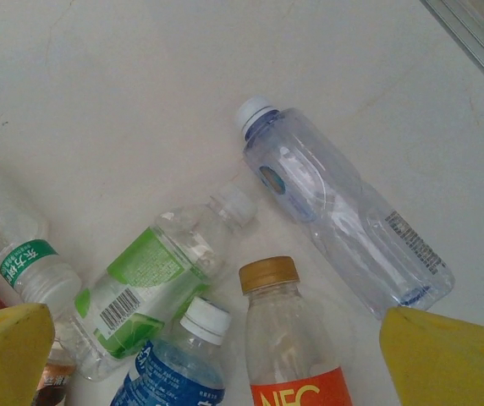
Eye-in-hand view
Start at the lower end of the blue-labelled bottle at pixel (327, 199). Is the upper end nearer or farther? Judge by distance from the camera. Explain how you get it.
Ends: upper (243, 105); lower (425, 309)
Axis, lower to upper (right, down, forward): (-0.59, -0.76, 0.28)
Result: farther
